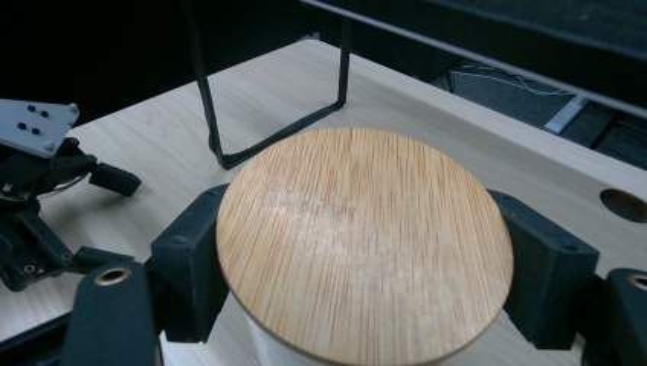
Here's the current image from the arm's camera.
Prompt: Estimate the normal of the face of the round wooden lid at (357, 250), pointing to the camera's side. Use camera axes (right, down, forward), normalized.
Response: x=0.05, y=-0.68, z=-0.73

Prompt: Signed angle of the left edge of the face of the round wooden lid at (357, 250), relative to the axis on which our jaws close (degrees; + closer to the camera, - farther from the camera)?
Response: 2

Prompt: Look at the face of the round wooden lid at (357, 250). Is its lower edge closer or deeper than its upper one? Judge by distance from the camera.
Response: closer

